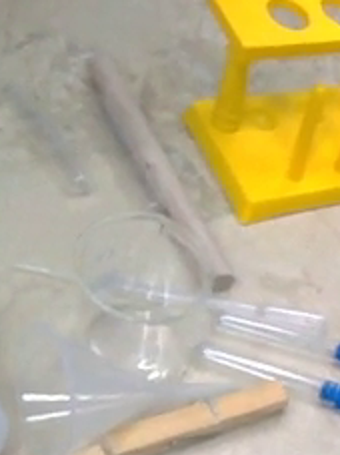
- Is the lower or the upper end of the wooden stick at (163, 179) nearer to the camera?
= lower
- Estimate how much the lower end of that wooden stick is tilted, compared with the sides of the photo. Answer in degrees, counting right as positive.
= 31
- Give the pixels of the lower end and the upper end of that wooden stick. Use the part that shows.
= (229, 288) and (88, 55)
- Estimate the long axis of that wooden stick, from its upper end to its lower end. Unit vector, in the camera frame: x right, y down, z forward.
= [0.42, 0.76, -0.50]
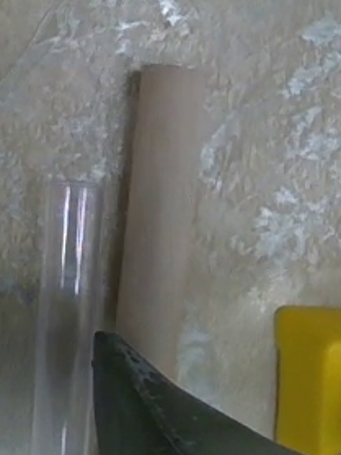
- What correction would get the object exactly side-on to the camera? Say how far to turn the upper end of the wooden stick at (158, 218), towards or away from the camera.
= turn it away from the camera by 7°
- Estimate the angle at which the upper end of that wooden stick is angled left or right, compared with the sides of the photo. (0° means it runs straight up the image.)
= right by 6°
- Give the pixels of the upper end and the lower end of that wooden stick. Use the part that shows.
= (175, 67) and (141, 372)
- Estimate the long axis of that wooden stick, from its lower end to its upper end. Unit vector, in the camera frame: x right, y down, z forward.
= [0.12, -0.98, -0.13]
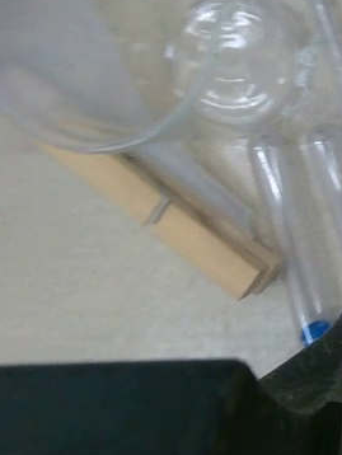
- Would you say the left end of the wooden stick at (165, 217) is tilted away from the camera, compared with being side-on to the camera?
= yes
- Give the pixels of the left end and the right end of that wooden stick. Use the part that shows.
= (54, 137) and (264, 288)
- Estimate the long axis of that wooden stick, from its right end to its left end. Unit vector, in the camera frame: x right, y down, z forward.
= [-0.75, -0.59, 0.32]
